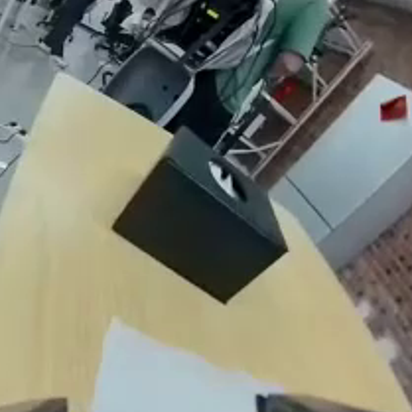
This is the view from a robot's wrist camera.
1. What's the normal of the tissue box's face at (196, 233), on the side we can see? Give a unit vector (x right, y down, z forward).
(-0.04, 0.42, -0.91)
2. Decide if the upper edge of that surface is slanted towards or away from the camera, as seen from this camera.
Towards.
